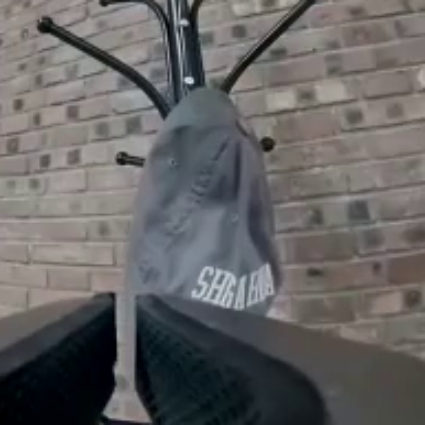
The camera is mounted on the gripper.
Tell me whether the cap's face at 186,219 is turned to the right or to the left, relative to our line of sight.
Left.

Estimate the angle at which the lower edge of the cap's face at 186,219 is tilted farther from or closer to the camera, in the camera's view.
2 degrees closer.

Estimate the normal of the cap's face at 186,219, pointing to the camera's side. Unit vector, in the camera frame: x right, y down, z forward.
(-0.16, -0.05, -0.99)

